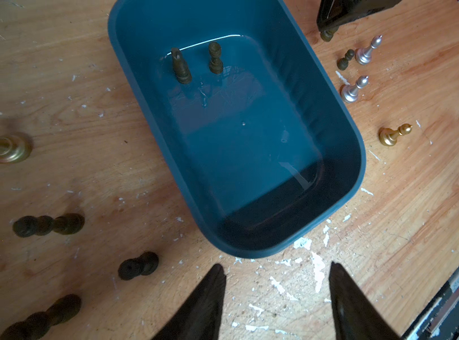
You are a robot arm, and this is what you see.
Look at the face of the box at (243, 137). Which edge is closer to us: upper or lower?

lower

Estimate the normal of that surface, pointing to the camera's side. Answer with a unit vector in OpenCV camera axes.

[0.00, -0.20, -0.98]

